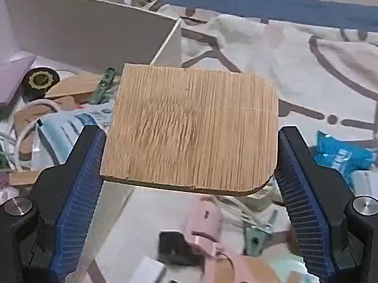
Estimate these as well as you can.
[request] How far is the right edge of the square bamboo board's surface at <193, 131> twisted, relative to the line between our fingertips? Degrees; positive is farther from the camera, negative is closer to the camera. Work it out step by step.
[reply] Normal (right, down, forward): x=-0.09, y=-0.33, z=-0.94
Line between the fingertips: x=1.00, y=0.00, z=0.00
Result: -5
